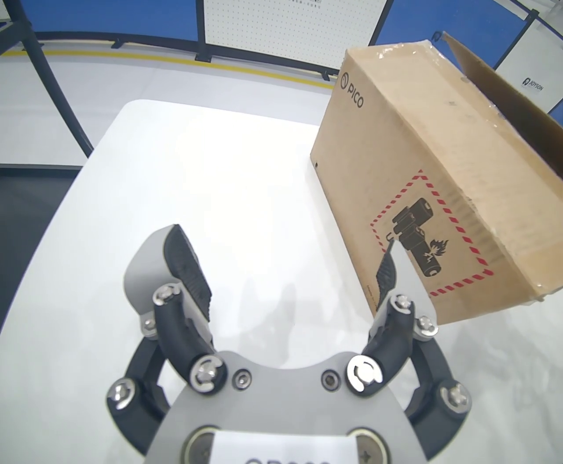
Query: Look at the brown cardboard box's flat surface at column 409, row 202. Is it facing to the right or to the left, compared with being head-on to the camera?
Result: Left
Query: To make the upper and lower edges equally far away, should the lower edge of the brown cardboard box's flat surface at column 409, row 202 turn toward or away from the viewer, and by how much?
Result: Turn it 6 deg toward the viewer
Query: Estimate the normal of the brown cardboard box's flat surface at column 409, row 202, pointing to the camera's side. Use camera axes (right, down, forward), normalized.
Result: [-0.95, 0.14, -0.28]
